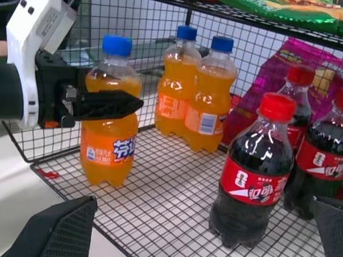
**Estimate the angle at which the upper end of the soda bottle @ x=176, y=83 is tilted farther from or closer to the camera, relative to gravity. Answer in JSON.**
{"direction": "farther", "degrees": 13}

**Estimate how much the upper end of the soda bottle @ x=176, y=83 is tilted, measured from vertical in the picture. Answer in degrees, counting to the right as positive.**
12

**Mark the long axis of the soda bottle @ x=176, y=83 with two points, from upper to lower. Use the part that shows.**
x=188, y=26 and x=165, y=134

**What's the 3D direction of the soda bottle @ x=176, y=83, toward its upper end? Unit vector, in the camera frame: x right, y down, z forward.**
(0.21, -0.95, -0.22)

